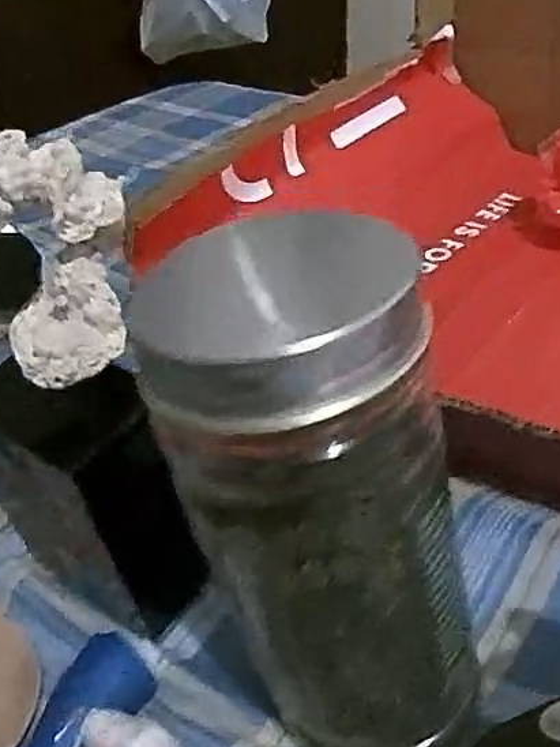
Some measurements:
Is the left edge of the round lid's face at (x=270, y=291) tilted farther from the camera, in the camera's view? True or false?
True.
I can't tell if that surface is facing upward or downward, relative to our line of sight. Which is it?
Up.
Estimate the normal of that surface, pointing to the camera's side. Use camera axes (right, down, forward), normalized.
[-0.20, -0.83, -0.53]
